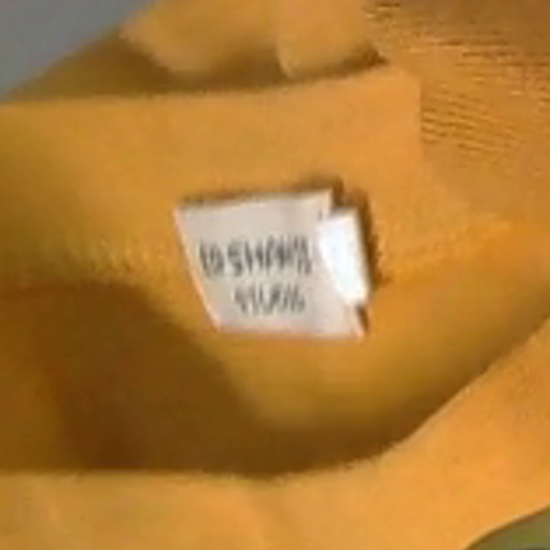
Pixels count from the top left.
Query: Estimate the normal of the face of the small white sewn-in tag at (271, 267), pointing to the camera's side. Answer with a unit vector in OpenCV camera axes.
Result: [-0.65, 0.38, -0.66]
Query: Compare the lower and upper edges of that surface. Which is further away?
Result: lower
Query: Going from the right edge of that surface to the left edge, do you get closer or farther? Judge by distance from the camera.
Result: farther
